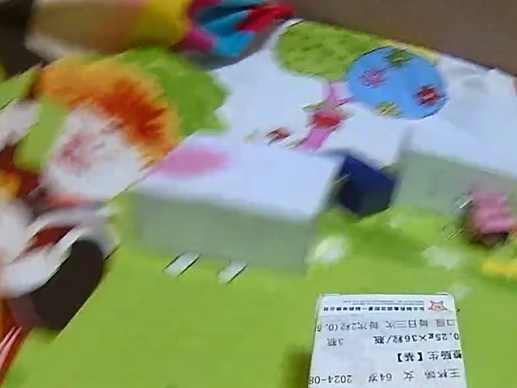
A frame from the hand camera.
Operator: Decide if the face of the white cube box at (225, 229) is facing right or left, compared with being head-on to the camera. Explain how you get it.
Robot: Normal (right, down, forward): (-0.28, 0.47, -0.84)
Result: Left
